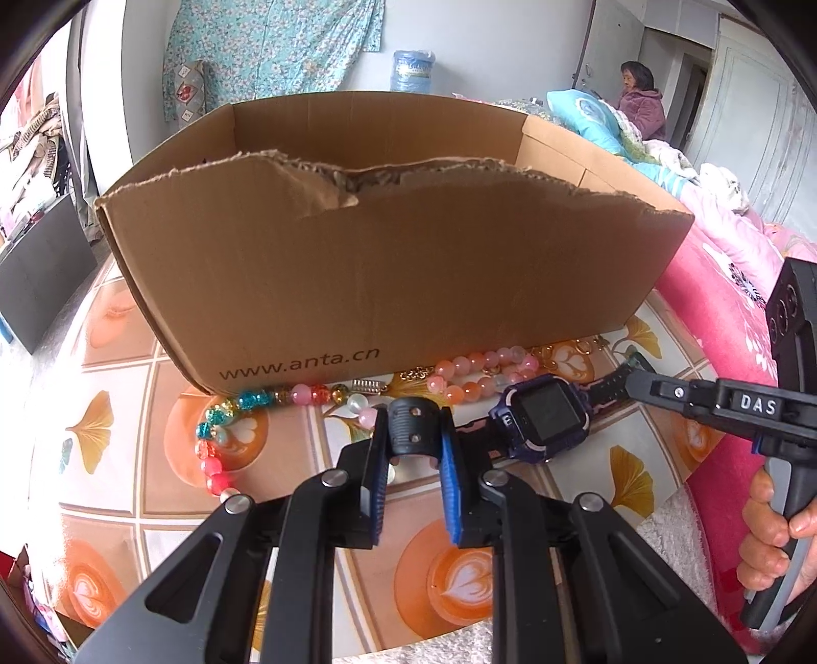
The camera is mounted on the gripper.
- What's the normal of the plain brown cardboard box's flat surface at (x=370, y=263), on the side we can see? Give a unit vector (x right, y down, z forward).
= (0.26, 0.76, -0.60)
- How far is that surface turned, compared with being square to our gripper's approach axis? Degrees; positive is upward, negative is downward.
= -38
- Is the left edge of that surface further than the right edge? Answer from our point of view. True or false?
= False
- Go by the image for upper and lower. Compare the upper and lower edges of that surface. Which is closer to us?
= The upper edge
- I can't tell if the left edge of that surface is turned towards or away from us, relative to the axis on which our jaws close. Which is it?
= Towards us
